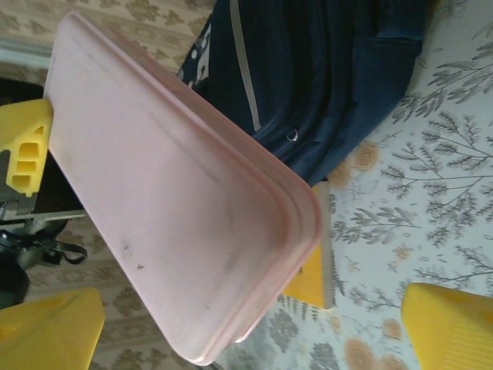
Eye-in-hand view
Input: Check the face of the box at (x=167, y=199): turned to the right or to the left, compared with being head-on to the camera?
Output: to the left
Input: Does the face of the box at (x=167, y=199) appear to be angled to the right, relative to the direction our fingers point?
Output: no
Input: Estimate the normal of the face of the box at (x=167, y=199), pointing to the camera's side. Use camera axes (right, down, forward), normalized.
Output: x=-0.61, y=0.05, z=-0.79
